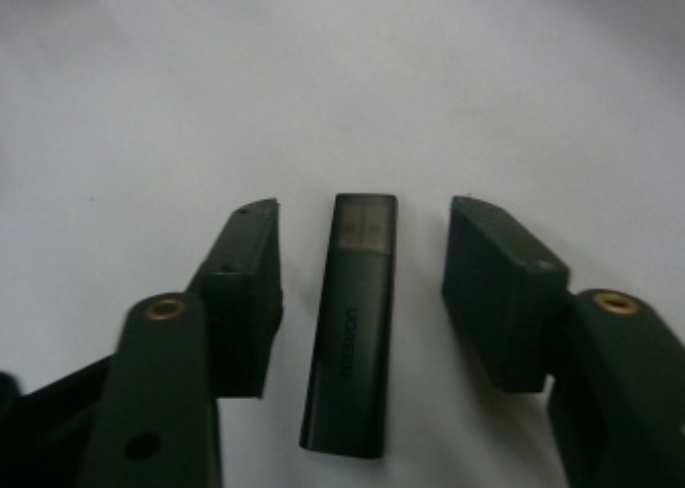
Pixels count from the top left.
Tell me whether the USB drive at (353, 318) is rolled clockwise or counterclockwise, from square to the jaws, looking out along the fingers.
CW
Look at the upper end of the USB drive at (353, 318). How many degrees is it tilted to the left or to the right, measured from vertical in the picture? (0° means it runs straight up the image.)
6 deg right
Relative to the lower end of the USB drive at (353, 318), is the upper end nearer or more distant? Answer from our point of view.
more distant
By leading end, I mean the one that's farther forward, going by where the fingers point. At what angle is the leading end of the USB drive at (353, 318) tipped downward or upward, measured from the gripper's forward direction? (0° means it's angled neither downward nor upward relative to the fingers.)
52 deg up
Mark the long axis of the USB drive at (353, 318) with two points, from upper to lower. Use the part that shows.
(366, 193) and (340, 455)
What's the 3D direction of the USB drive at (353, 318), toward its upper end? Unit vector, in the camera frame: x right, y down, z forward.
(0.11, -0.93, 0.35)
